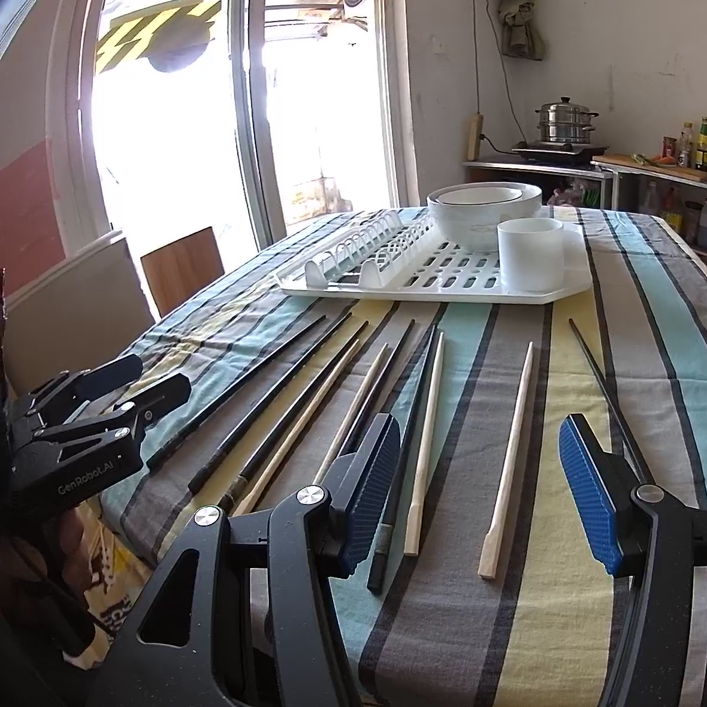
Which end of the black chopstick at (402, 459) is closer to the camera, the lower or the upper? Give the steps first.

Ends: upper (437, 324); lower (372, 593)
Axis, lower to upper (right, down, forward): x=0.32, y=-0.58, z=0.75
Result: Lower.

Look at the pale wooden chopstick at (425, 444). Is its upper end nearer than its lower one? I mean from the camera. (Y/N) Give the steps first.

Ends: upper (443, 332); lower (410, 555)
Axis, lower to upper (right, down, forward): x=0.28, y=-0.58, z=0.76
Result: N

